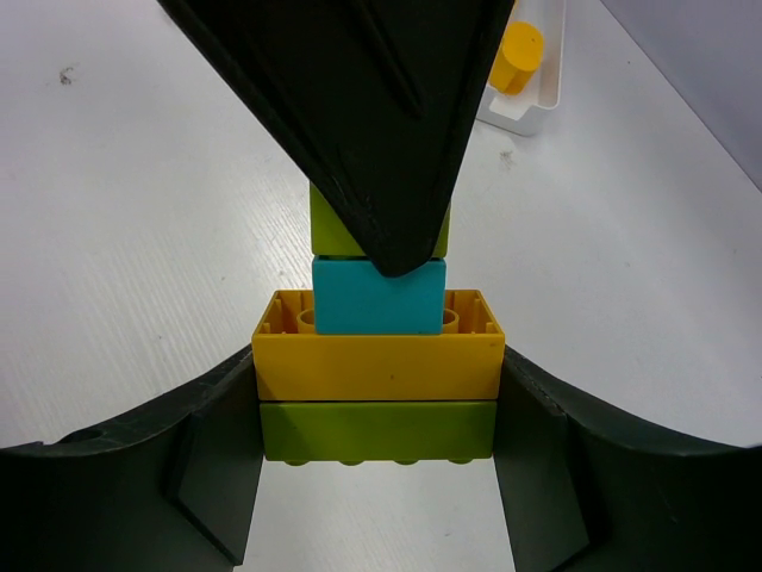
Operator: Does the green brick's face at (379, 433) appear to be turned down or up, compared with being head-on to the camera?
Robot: Down
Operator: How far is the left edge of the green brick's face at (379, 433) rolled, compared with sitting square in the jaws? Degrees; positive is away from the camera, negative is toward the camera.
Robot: -2
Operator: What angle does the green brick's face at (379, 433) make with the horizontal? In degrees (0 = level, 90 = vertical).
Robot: 47 deg
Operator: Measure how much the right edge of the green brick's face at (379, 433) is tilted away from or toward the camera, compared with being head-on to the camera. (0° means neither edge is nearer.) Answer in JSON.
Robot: {"direction": "away", "degrees": 2}
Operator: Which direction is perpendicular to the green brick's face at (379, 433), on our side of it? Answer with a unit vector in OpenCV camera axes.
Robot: x=0.03, y=0.41, z=-0.91
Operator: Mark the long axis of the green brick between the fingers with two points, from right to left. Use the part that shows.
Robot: (498, 431) and (260, 433)
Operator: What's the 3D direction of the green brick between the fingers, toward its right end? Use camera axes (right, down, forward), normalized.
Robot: x=1.00, y=0.00, z=0.03
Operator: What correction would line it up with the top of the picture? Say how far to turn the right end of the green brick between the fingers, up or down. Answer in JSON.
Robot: {"turn": "none", "degrees": 0}
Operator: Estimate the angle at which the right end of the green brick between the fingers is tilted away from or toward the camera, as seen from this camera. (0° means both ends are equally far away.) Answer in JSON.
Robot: {"direction": "away", "degrees": 2}
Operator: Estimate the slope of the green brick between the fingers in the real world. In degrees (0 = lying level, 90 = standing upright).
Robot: 12 deg
